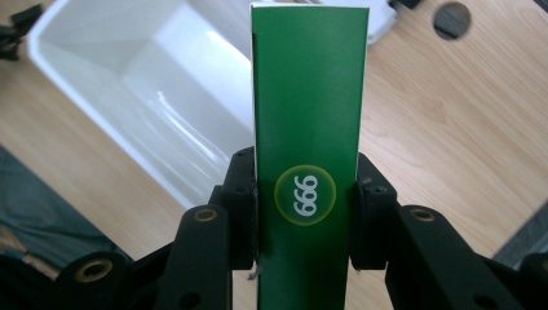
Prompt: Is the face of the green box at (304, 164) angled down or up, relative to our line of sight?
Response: down

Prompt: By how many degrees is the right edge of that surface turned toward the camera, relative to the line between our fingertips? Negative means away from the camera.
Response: 2

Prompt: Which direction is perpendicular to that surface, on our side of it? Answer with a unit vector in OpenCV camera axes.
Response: [-0.02, 0.24, -0.97]

